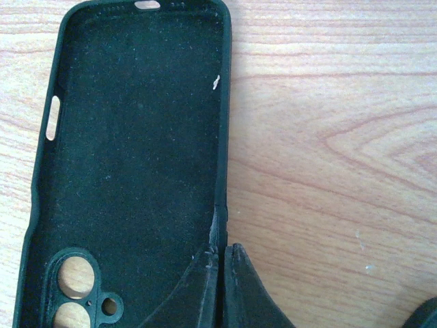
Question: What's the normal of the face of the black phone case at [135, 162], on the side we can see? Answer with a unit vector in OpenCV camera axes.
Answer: (-0.13, -0.16, -0.98)

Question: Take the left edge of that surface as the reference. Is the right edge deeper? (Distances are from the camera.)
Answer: no

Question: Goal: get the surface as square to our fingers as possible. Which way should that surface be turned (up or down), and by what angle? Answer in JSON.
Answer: {"turn": "down", "degrees": 37}

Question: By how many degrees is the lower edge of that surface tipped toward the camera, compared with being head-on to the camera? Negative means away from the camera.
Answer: 10

